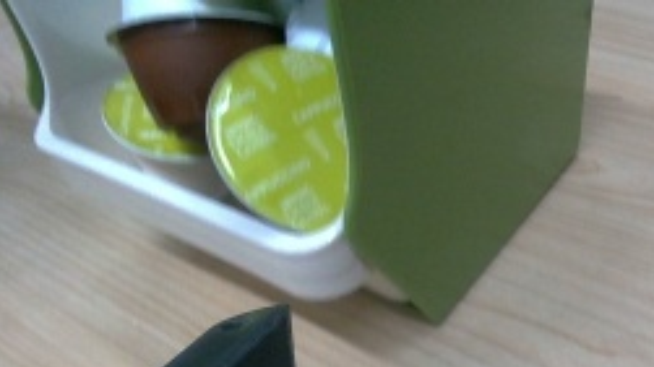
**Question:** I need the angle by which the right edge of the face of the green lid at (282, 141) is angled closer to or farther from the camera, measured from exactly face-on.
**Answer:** Farther from the camera by 5°.

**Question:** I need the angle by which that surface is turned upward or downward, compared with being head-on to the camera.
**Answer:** Upward by 29°.

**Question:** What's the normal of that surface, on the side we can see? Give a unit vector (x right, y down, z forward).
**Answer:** (0.14, -0.43, -0.89)

